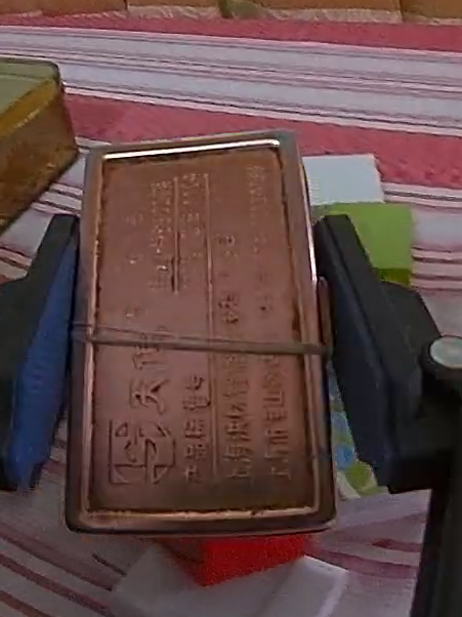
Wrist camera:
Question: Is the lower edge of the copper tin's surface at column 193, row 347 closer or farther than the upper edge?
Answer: Closer.

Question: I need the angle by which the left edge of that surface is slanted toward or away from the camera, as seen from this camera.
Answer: Away by 7 deg.

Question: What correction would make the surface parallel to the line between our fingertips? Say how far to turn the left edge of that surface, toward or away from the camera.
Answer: Turn it toward the camera by 7 deg.

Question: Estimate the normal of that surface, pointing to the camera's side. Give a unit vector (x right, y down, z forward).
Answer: x=-0.07, y=-0.34, z=-0.94

